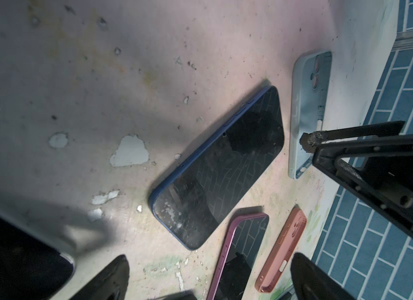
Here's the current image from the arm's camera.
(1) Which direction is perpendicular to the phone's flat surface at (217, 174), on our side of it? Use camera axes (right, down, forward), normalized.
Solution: (0.62, 0.24, -0.75)
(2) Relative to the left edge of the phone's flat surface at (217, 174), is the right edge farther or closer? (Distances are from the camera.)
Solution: Farther.
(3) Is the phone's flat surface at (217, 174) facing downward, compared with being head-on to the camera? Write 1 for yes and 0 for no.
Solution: 1
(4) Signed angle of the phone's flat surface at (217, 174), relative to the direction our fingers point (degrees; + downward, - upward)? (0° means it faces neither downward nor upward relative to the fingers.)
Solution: -4
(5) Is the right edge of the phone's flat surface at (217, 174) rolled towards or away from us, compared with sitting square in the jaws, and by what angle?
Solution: 38 degrees away.
